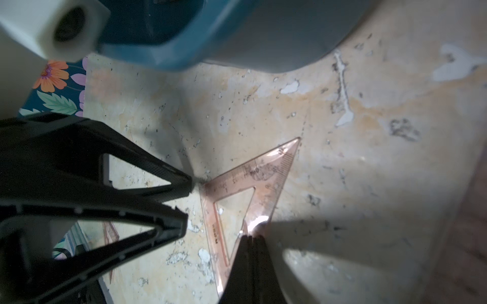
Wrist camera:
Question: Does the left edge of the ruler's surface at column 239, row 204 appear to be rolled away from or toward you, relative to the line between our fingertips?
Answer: Away

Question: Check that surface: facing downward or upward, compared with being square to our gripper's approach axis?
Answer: Up

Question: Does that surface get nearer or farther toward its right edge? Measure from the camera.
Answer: Nearer

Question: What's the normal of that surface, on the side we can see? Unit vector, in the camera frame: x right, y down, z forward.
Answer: (-0.62, -0.02, -0.78)

